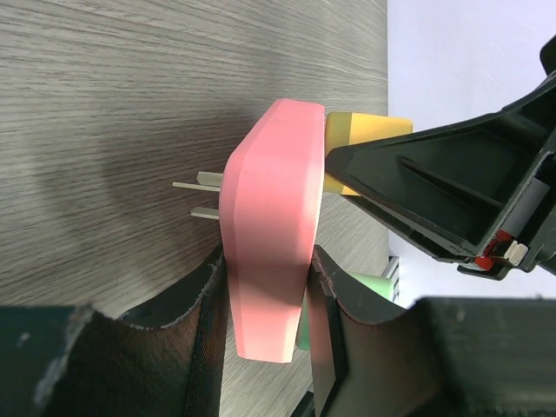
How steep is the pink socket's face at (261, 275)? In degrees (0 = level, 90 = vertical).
71°

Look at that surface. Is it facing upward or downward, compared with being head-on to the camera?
down

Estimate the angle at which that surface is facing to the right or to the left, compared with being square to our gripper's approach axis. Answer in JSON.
{"direction": "left", "degrees": 6}

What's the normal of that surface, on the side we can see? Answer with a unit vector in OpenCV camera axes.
[-0.10, 0.67, -0.74]

